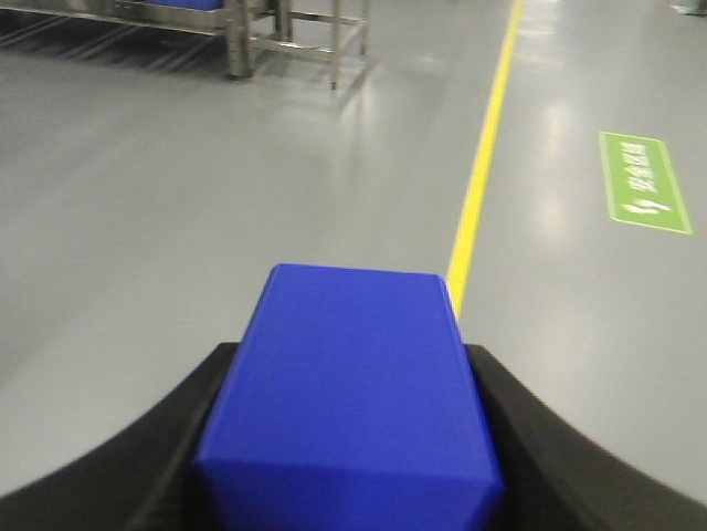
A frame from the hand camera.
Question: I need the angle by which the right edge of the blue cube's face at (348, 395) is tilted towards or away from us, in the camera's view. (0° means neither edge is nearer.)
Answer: Away by 5 deg

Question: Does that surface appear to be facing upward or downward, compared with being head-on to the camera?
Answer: Up

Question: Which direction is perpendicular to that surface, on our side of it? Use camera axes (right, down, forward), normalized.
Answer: x=0.06, y=-0.88, z=-0.47

